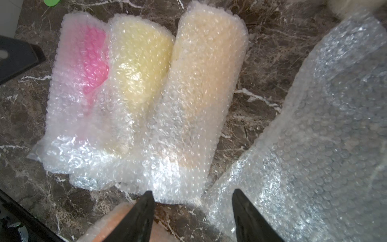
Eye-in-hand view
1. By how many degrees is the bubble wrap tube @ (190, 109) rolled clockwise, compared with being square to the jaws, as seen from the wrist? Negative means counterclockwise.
19
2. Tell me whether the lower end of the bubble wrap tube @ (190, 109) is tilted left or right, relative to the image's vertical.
Left
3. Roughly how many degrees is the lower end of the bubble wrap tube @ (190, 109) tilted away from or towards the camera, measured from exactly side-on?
Away from the camera by 1°
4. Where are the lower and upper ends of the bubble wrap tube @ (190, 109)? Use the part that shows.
(162, 202) and (220, 8)
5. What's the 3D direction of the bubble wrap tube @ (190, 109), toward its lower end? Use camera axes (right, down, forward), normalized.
x=-0.31, y=0.95, z=0.07
